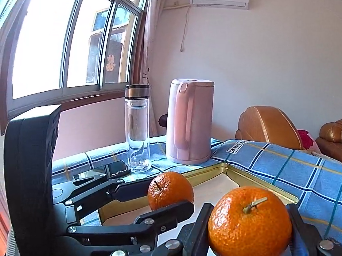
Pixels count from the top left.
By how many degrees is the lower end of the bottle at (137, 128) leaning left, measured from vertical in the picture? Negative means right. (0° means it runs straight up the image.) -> -3
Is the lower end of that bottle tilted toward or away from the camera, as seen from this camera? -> away
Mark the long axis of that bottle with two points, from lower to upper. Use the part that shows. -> (141, 172) and (137, 84)
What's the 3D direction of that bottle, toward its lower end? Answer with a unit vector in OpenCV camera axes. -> [0.03, 0.98, 0.20]
